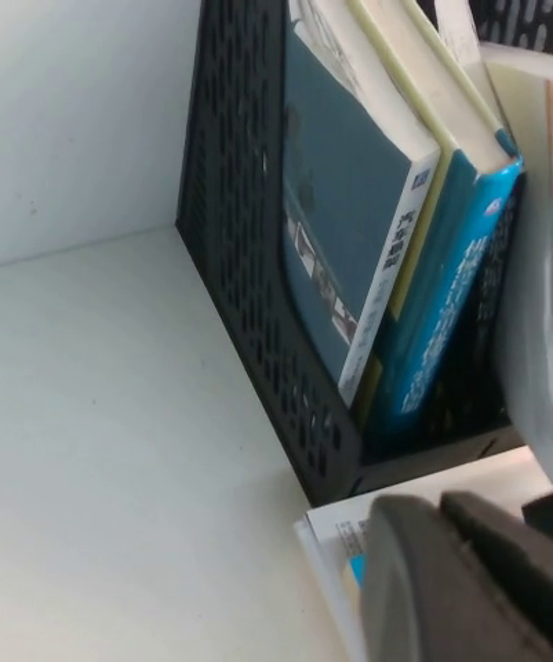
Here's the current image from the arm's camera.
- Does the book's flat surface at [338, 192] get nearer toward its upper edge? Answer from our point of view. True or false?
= true
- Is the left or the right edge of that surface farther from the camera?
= the left edge
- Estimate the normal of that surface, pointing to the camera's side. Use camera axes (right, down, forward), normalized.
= x=-0.90, y=0.32, z=-0.30
